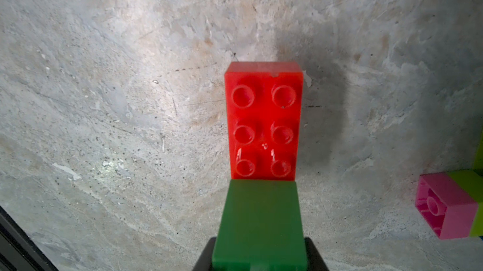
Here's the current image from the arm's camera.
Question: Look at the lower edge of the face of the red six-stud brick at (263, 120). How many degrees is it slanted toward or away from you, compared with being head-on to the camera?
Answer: 19 degrees away.

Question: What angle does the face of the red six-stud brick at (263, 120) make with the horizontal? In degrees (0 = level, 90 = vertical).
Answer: 7 degrees.

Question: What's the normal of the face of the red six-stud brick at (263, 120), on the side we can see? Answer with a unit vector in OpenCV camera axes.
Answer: x=-0.08, y=0.39, z=-0.92

